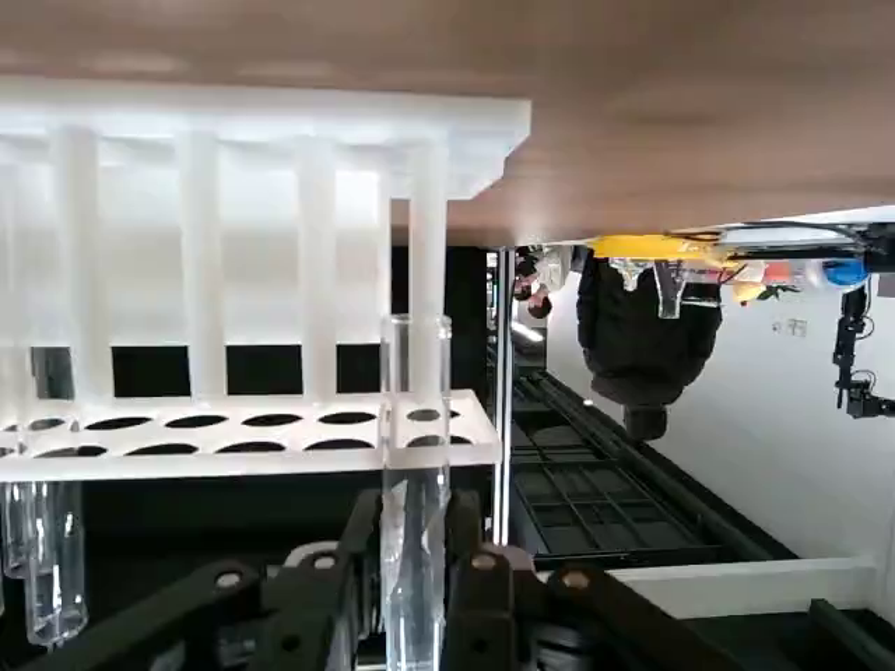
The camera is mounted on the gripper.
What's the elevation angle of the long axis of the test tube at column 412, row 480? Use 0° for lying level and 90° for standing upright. 84°.
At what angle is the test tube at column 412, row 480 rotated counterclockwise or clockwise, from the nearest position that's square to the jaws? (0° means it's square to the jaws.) CW by 2°.
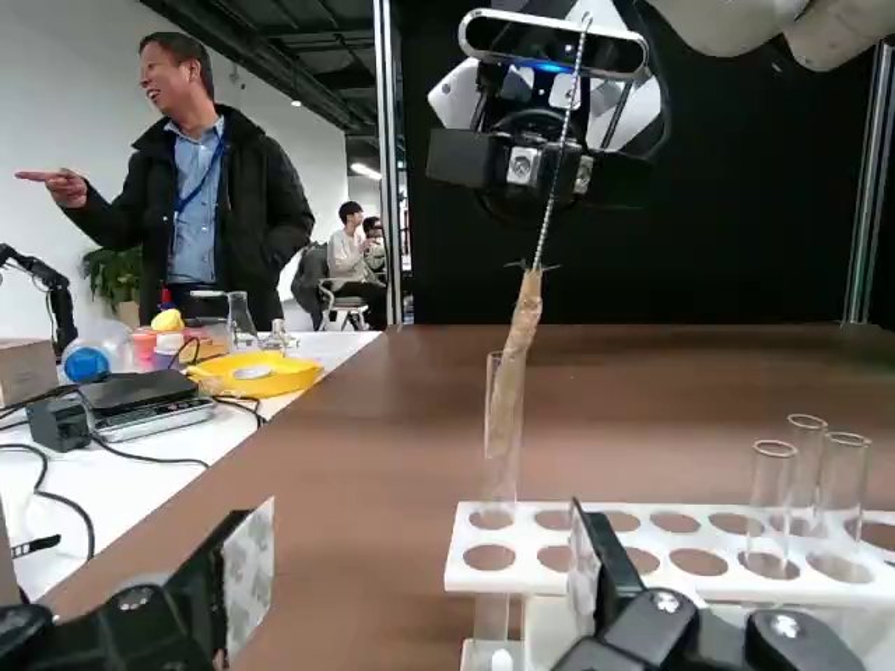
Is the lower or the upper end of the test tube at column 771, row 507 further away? Lower.
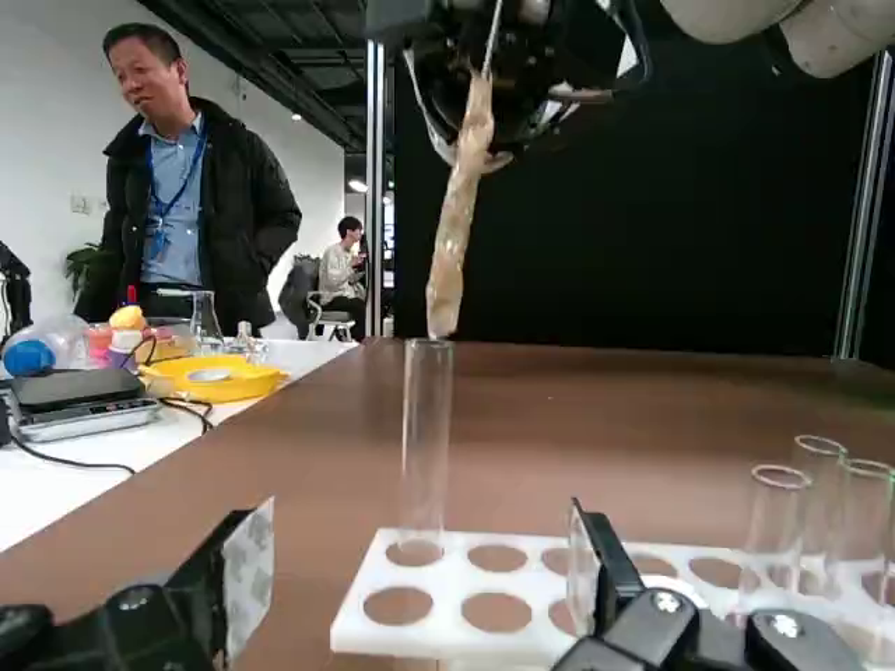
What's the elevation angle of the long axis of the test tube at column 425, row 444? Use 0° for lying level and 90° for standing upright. 87°.
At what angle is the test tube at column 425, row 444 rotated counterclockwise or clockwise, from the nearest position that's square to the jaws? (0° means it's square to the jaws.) CW by 3°.
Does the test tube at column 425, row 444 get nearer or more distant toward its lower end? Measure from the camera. More distant.
